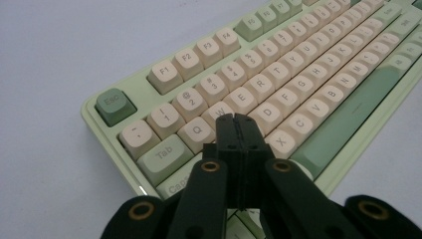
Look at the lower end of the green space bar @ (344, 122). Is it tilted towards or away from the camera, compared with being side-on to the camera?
Towards.
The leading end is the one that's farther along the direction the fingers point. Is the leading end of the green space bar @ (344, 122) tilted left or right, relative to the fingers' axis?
Right.
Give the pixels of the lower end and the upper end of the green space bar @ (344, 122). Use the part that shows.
(302, 168) and (394, 67)
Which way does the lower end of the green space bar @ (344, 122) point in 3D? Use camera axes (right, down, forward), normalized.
[-0.74, 0.55, -0.38]
